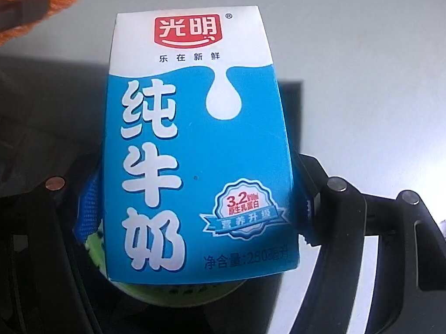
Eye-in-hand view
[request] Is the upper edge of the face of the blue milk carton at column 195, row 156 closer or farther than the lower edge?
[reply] farther
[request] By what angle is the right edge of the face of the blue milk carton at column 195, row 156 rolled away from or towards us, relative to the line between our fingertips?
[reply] 1 deg towards
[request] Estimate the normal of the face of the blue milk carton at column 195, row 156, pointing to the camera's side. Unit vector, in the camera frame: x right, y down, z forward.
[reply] [0.08, -0.11, -0.99]
